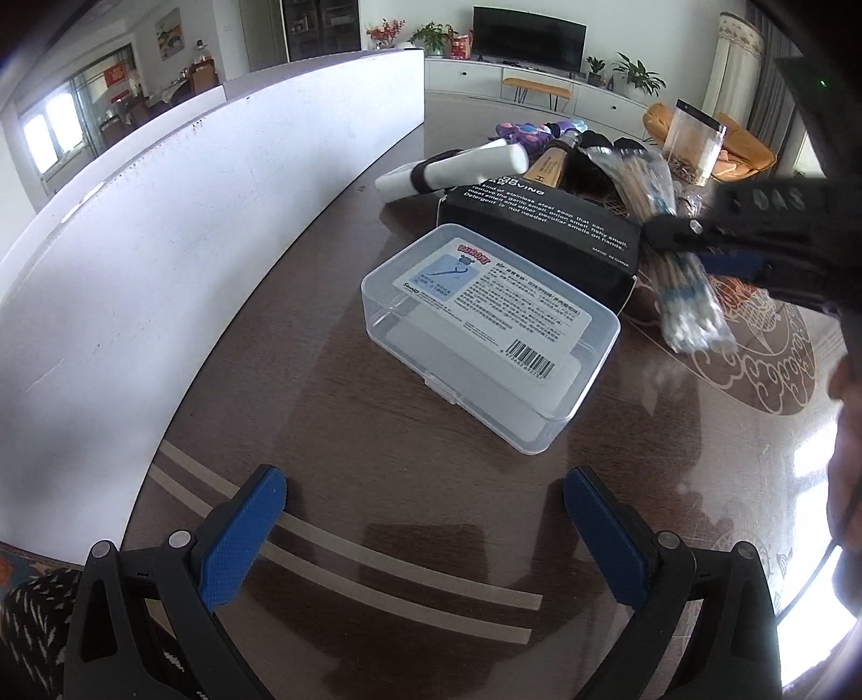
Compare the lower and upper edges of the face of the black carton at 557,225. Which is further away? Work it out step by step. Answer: Normal (right, down, forward): x=0.00, y=-0.57, z=-0.82
Result: the upper edge
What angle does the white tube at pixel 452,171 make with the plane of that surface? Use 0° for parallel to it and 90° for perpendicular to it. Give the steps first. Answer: Ends: right 528,157; left 376,191
Axis, left to right (right, down, forward): x=0.74, y=0.15, z=-0.66
Other normal: x=0.00, y=-0.57, z=-0.82
Result: 27 degrees
